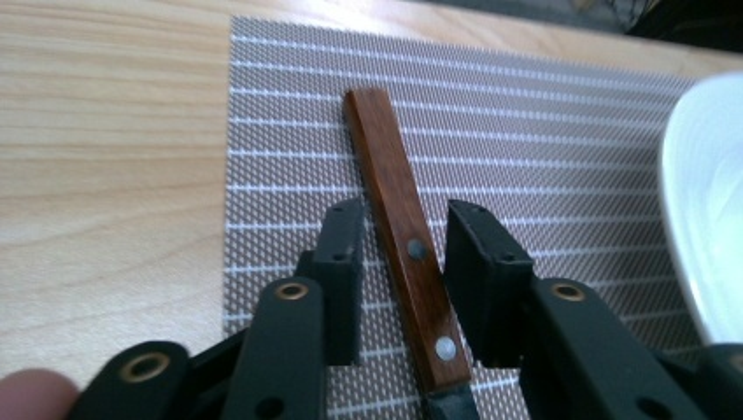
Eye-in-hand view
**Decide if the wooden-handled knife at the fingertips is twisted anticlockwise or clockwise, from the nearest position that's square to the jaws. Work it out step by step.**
Ends: upper (x=364, y=86); lower (x=447, y=390)
Axis, lower to upper (right, down, forward): x=-0.21, y=-0.89, z=0.40
Fingers: x=0.00, y=-0.30, z=0.95
Result: Anticlockwise

